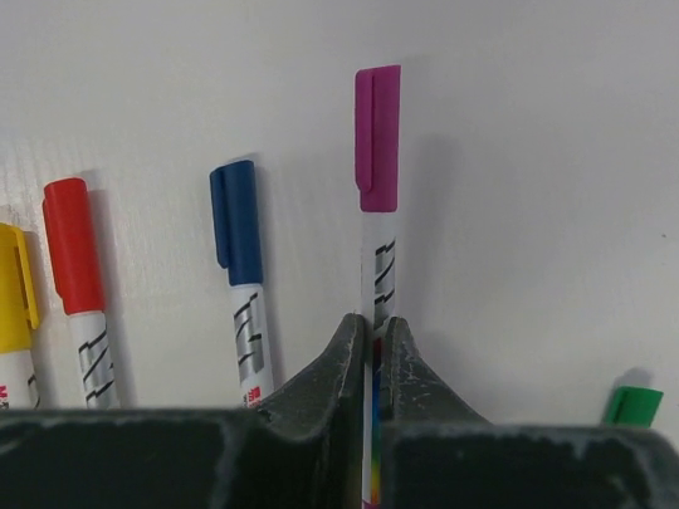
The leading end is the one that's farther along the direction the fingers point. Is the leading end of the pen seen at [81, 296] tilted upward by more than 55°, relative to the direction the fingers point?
No
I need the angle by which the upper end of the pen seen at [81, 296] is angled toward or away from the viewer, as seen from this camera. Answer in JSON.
{"direction": "away", "degrees": 7}
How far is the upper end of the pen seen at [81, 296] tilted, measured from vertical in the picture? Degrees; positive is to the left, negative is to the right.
11
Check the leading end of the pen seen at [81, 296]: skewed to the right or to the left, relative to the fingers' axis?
Left
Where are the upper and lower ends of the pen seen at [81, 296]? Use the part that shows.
[57, 178] and [104, 410]
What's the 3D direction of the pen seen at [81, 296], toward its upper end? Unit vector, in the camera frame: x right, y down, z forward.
x=-0.22, y=-0.97, z=0.11
